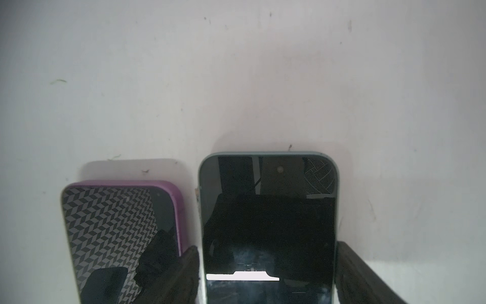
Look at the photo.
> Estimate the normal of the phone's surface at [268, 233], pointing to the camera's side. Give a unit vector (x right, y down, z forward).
x=-0.17, y=0.09, z=-0.98
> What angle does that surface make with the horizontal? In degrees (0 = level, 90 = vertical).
1°.
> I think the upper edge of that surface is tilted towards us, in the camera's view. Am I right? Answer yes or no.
Yes.
